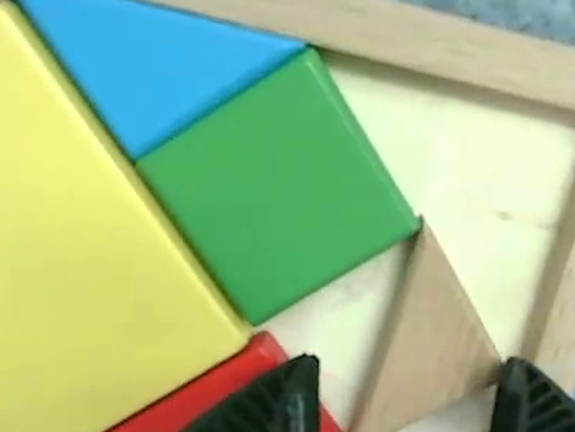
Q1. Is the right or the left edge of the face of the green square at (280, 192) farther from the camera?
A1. the left edge

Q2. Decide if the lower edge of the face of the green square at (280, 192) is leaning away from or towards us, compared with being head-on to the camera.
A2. away from us

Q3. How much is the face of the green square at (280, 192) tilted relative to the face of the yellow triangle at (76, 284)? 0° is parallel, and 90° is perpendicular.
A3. 1 deg

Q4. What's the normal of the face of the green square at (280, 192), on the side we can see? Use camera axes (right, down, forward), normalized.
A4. [-0.15, 0.22, -0.96]

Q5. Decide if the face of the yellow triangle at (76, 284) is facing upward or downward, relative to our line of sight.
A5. downward

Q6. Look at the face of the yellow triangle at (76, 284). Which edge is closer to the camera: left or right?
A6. the right edge

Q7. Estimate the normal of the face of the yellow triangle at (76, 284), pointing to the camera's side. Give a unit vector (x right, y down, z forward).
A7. [-0.15, 0.20, -0.97]

